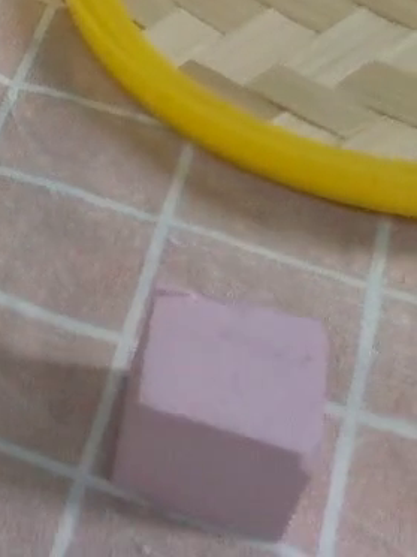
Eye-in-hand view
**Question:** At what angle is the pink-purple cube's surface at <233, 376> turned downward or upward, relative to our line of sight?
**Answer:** Upward by 38 degrees

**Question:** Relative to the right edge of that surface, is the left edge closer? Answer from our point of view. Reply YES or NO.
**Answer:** YES

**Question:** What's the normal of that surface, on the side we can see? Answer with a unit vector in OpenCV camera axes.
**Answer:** (0.22, -0.65, -0.73)

